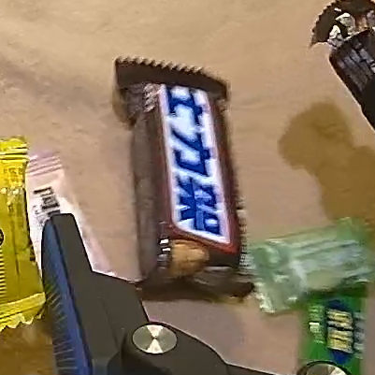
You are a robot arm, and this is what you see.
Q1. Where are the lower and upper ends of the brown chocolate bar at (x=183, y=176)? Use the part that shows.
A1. (x=196, y=304) and (x=164, y=48)

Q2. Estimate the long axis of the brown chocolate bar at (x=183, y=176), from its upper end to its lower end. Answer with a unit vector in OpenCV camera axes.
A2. (0.12, 0.87, -0.48)

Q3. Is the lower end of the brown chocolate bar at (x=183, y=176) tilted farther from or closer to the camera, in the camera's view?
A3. Closer to the camera

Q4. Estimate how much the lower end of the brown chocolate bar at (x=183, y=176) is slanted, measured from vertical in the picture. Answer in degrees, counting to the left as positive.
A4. -7

